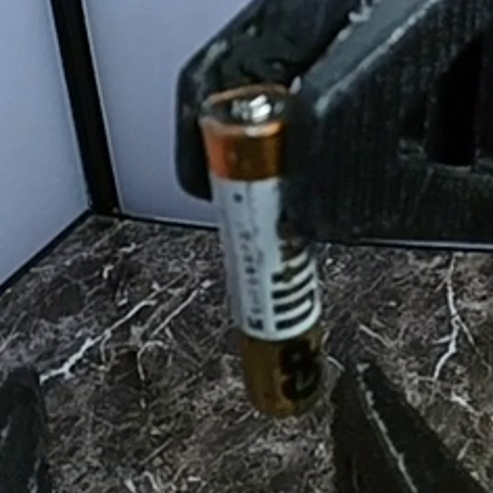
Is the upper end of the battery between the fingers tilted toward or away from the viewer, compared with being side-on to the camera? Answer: toward the viewer
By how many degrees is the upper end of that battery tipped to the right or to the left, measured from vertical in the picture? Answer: 13° to the left
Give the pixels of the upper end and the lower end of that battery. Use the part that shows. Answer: column 228, row 90 and column 301, row 413
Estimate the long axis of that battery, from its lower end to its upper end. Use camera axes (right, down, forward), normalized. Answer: [-0.19, -0.79, -0.58]
